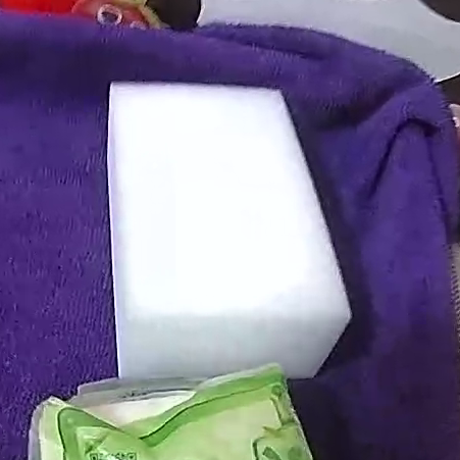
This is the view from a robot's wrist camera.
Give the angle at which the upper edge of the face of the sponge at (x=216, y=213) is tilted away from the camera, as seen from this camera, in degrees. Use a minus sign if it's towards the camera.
42

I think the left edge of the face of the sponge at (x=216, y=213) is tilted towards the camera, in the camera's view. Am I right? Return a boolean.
True

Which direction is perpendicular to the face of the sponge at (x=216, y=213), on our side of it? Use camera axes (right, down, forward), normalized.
(0.15, -0.64, -0.75)

